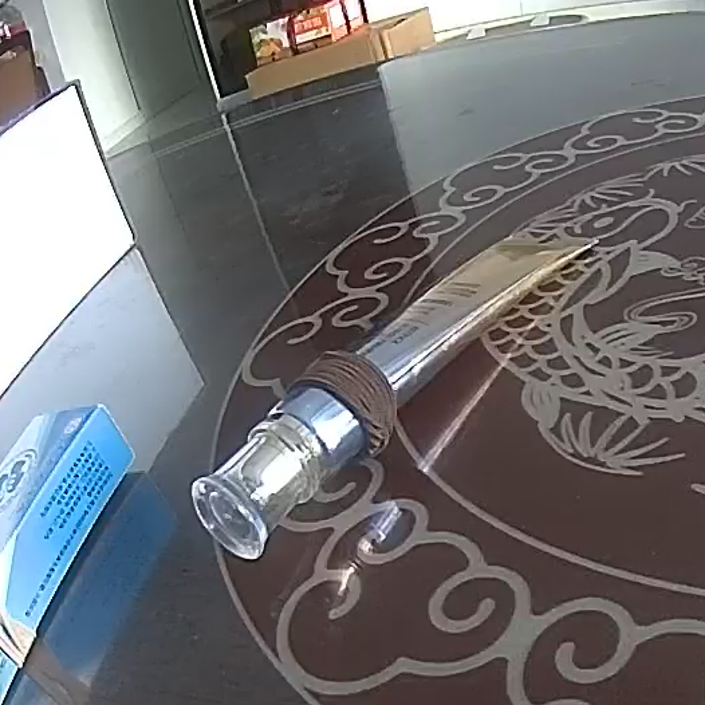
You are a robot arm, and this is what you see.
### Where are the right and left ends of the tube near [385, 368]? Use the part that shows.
[575, 220] and [212, 536]

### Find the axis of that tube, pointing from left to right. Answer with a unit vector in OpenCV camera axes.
[0.60, -0.46, 0.65]

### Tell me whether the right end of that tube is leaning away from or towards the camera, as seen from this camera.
away from the camera

